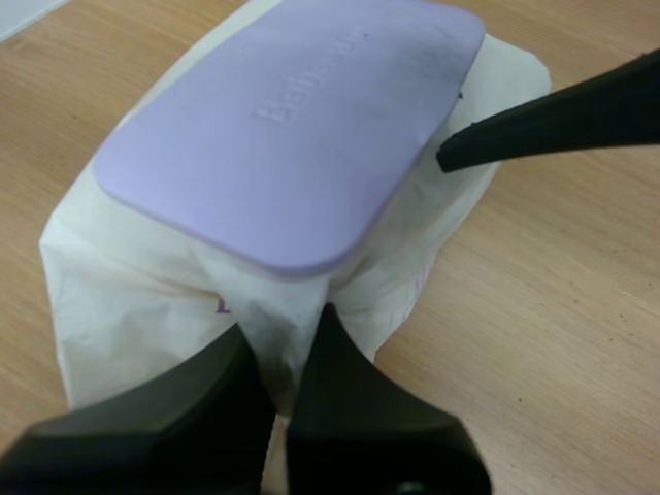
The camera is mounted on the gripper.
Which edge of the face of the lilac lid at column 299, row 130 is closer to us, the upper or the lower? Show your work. Normal (right, down, forward): [0.00, -0.51, -0.86]
Result: The lower edge
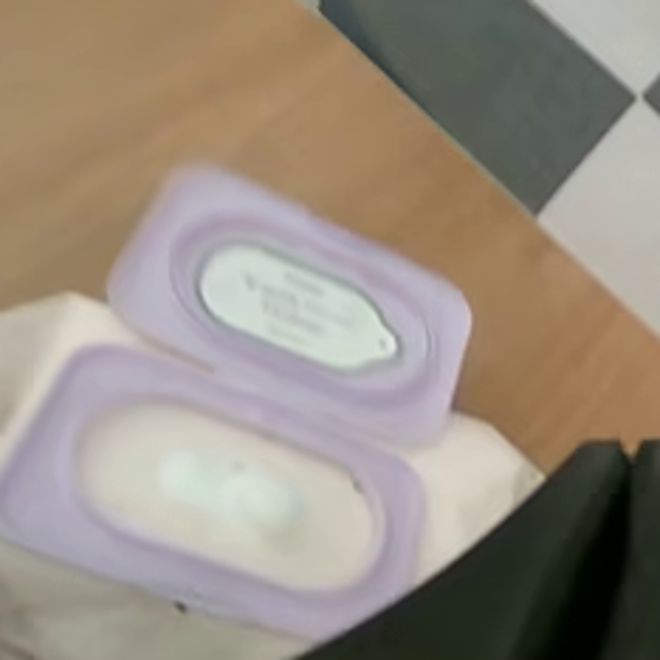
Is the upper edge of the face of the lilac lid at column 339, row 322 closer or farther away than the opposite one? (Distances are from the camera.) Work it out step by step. Normal (right, down, forward): [0.35, -0.46, -0.82]
Result: Farther away
